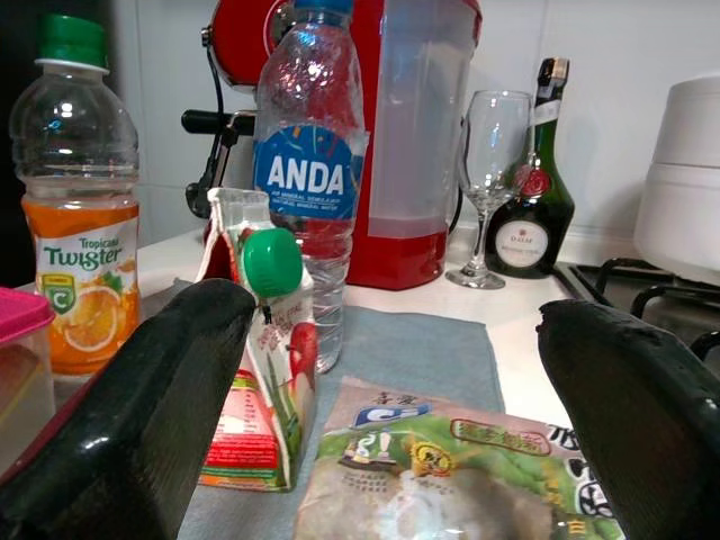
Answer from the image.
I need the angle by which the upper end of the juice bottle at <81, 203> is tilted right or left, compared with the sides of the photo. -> 7° left
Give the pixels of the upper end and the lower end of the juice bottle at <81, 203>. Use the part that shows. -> <59, 15> and <100, 371>
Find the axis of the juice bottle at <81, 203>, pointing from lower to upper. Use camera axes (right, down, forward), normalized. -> (-0.01, -0.98, -0.18)
